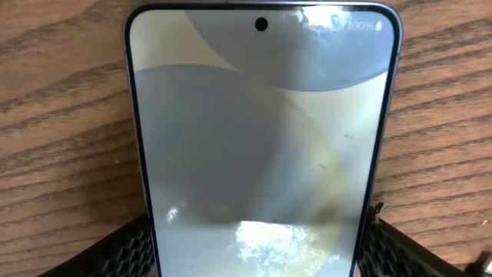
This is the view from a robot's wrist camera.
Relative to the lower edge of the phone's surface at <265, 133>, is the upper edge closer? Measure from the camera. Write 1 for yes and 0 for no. 1
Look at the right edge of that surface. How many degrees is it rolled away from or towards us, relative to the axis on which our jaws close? 1 degree towards us
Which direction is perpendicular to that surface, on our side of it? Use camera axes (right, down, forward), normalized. [-0.02, 0.35, -0.94]
